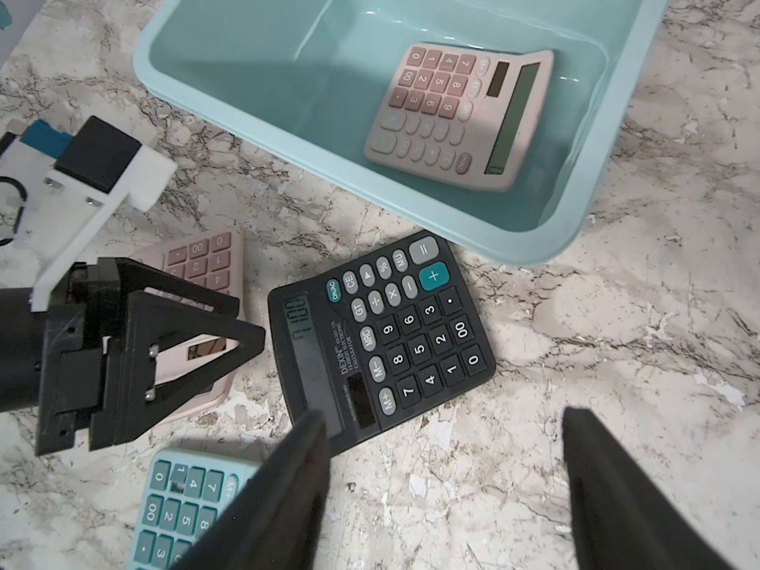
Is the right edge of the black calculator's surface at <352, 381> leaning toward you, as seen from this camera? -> yes
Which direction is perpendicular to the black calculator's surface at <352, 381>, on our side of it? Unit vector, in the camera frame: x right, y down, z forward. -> (-0.20, -0.19, -0.96)
